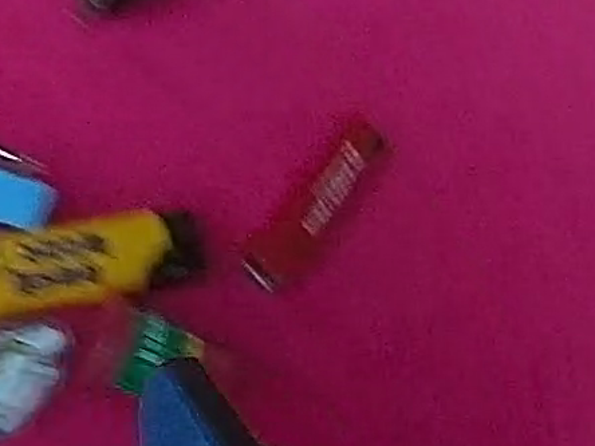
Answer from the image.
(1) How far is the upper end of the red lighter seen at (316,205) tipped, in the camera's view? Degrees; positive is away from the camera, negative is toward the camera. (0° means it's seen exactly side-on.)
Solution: 36
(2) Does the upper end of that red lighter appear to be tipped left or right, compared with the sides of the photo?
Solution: Right
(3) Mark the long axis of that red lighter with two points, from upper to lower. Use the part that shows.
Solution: (374,129) and (255,280)
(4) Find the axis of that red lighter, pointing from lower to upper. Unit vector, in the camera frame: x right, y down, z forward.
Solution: x=0.54, y=-0.63, z=0.55
